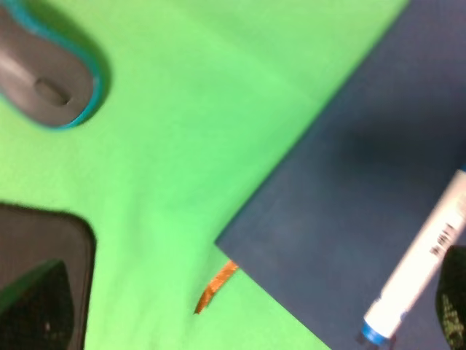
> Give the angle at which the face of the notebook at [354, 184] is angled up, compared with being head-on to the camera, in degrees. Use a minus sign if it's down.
-5
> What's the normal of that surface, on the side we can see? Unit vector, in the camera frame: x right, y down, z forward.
[-0.16, 0.06, -0.99]
